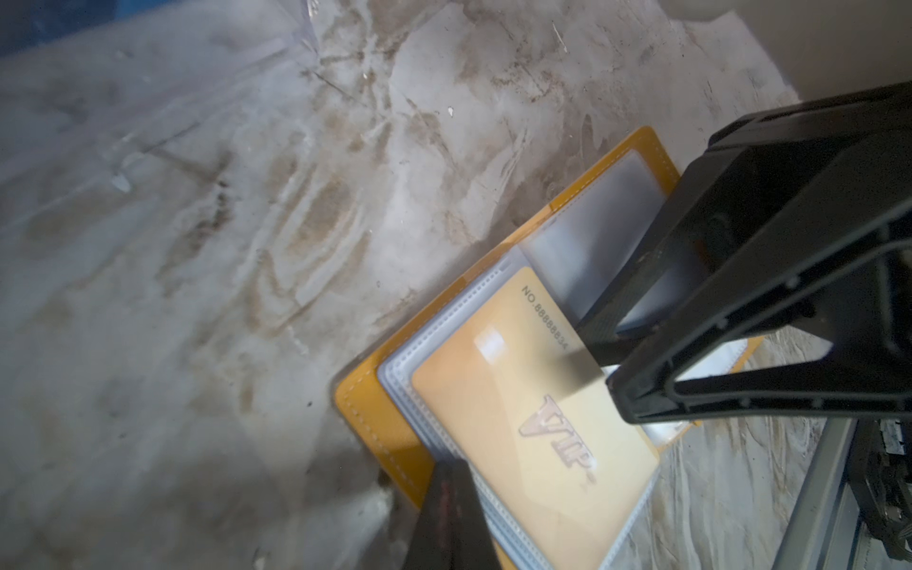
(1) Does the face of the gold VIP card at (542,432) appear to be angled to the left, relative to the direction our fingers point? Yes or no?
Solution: No.
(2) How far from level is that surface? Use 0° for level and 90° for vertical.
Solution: 9°.
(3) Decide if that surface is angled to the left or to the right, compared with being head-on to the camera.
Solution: Right.
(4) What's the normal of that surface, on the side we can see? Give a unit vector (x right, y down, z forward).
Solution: (0.37, -0.19, -0.91)
